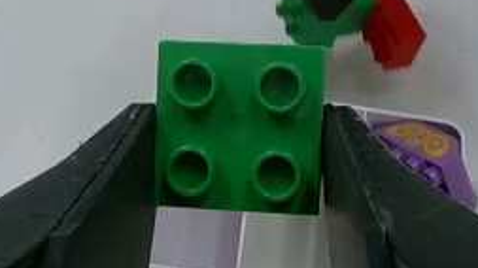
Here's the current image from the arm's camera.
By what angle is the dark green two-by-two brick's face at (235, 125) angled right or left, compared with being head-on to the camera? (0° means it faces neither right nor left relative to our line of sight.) left by 7°
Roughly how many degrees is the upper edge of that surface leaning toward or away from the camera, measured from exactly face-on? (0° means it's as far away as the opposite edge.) toward the camera by 1°
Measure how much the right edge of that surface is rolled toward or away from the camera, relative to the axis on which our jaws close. toward the camera by 4°
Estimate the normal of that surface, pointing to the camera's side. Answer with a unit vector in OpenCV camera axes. x=-0.11, y=0.03, z=-0.99
